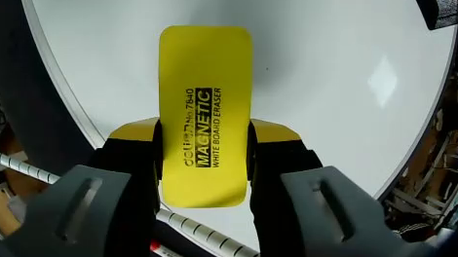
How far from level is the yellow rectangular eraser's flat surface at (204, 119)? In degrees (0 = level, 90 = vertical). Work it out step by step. Normal (right, down, forward): x=0.13, y=0.26, z=-0.96
Up: x=0.11, y=0.30, z=-0.95
Result: 3°.
